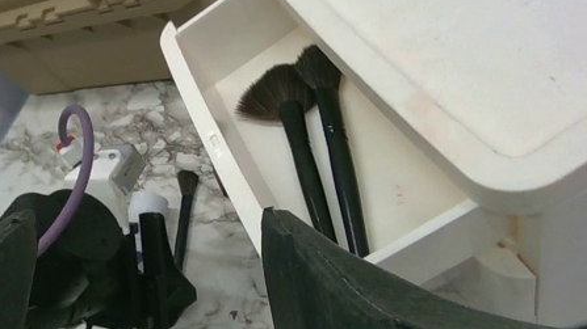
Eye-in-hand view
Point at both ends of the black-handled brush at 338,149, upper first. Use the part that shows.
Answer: 315,44 and 361,256
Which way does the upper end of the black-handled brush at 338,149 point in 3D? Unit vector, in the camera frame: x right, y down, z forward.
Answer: [-0.13, -0.85, 0.51]
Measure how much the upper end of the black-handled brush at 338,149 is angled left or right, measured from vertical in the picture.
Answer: 12 deg left
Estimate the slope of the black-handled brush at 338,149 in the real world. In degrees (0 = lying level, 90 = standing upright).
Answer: 3 deg
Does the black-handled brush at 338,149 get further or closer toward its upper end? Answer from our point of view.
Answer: further
